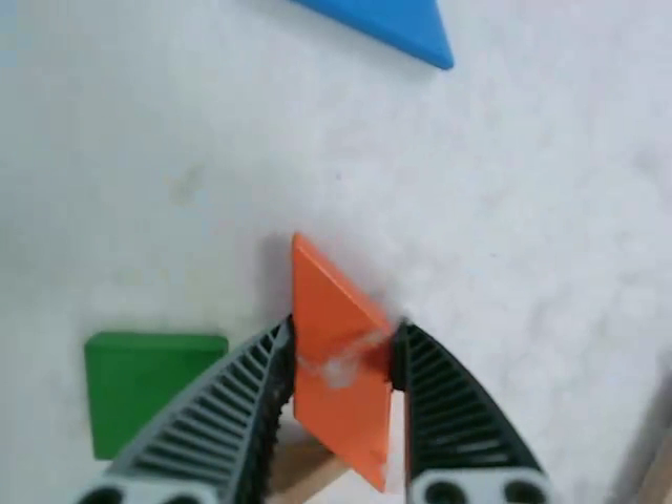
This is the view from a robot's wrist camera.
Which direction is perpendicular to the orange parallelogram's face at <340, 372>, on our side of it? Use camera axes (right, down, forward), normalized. [-0.10, 0.25, -0.96]
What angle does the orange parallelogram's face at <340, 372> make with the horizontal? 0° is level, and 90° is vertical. 8 degrees
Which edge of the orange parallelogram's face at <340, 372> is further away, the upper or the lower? the lower edge
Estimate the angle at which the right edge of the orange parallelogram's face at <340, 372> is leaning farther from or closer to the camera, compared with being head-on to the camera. 6 degrees closer to the camera
